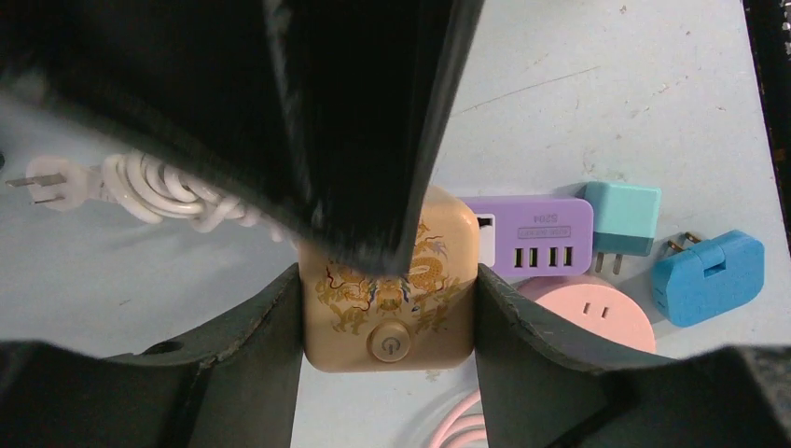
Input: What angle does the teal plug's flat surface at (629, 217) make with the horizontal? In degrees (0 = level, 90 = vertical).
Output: 3°
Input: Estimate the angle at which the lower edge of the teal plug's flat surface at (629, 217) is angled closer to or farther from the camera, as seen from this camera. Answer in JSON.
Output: {"direction": "farther", "degrees": 7}
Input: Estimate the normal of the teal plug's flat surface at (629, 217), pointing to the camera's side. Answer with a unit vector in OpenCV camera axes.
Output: (-0.02, 0.12, -0.99)
